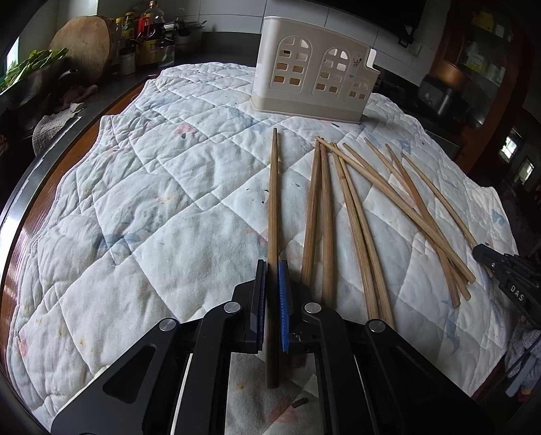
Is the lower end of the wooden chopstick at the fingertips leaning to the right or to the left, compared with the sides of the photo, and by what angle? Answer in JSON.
{"direction": "left", "degrees": 1}

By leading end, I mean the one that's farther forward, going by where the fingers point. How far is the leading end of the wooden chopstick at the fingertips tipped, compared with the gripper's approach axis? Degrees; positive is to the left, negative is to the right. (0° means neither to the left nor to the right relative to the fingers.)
-1

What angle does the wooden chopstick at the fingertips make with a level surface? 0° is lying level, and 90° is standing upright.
1 deg

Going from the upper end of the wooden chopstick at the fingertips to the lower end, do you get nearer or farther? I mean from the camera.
nearer

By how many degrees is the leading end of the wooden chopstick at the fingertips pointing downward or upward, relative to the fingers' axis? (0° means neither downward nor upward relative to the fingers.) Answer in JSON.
{"direction": "up", "degrees": 36}

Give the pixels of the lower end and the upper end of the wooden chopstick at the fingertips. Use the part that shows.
271,388 and 274,128

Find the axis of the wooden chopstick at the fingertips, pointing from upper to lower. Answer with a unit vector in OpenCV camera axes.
x=-0.02, y=0.79, z=-0.61

